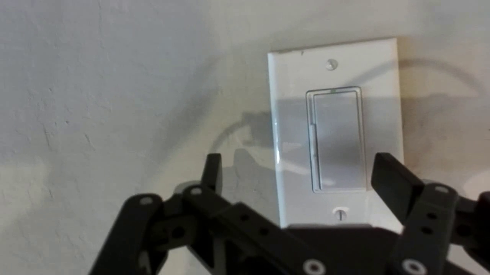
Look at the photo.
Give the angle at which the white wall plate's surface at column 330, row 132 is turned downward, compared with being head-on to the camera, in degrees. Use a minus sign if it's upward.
0
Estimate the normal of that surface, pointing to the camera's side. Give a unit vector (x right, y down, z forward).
[-0.21, 0.01, -0.98]
